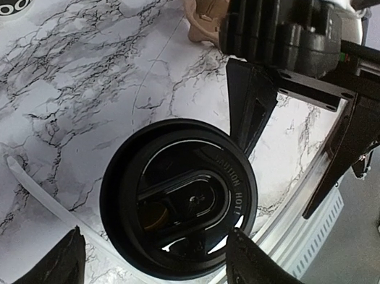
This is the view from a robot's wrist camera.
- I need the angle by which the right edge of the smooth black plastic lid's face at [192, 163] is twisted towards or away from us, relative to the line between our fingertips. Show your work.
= Normal (right, down, forward): x=0.35, y=-0.24, z=-0.91
Line between the fingertips: x=0.99, y=-0.03, z=0.14
Result: 13° away from us.
